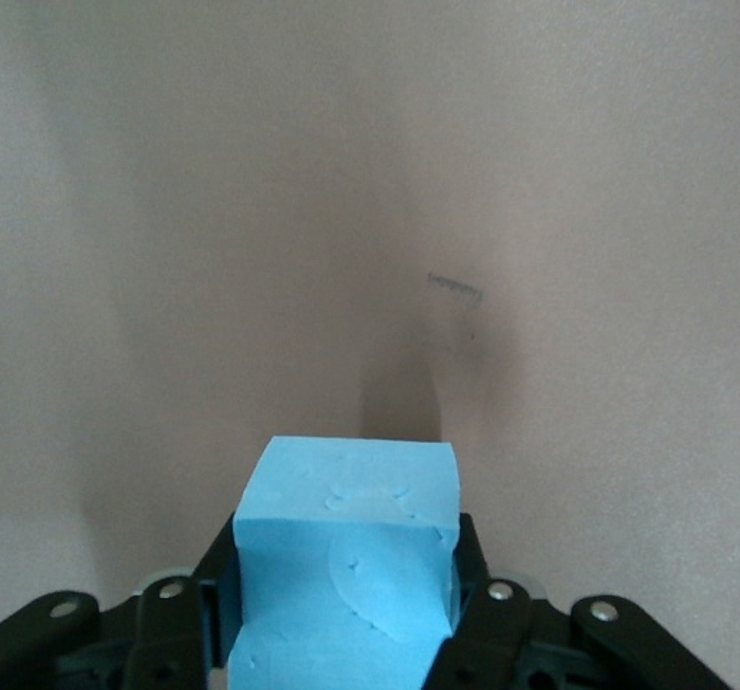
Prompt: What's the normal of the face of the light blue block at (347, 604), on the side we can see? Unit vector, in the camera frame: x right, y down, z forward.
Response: x=-0.05, y=0.11, z=-0.99

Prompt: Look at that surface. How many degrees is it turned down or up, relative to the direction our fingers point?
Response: Down by 2°

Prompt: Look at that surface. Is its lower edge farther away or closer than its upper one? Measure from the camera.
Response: Farther away

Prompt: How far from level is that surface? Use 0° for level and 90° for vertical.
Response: 12°

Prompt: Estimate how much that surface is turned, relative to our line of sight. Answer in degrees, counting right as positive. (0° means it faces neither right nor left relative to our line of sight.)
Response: -5

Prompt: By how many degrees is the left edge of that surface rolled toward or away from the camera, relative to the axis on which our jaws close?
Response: Away from the camera by 1°

